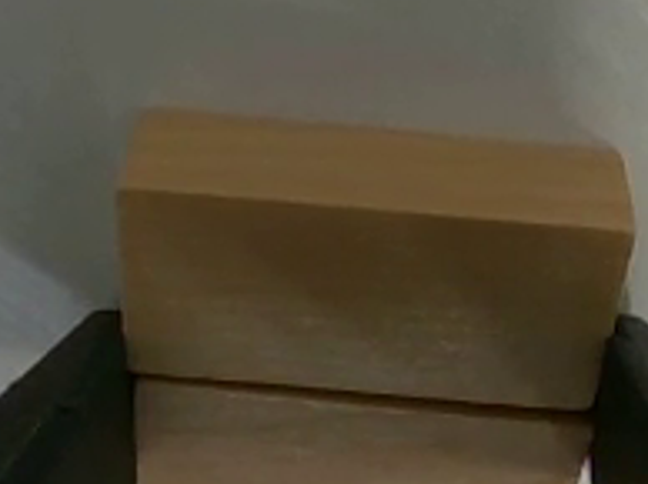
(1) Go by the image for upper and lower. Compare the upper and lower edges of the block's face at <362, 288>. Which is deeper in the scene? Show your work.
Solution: Normal (right, down, forward): x=-0.07, y=0.62, z=-0.78
Result: Lower.
